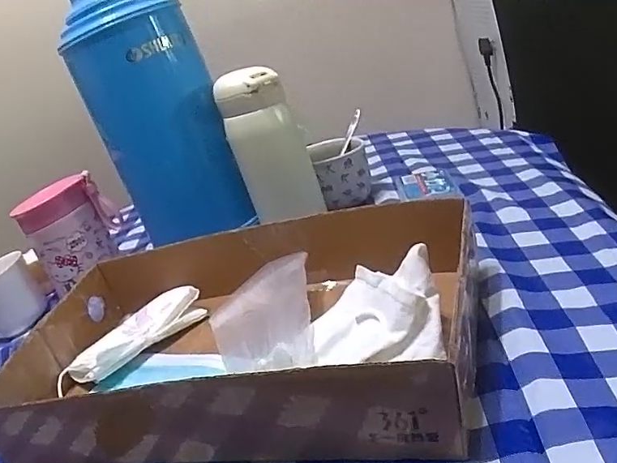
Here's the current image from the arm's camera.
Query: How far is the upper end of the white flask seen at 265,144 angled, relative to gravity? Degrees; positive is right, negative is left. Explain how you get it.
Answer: Ends: upper 235,69; lower 295,220
Axis, lower to upper (right, down, forward): x=-0.30, y=-0.88, z=-0.37
Up: x=-0.27, y=-0.89, z=-0.36
Result: -1
